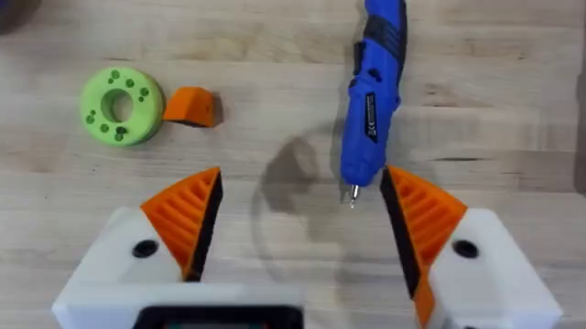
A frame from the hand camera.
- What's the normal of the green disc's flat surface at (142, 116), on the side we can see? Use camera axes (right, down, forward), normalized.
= (-0.06, 0.01, -1.00)
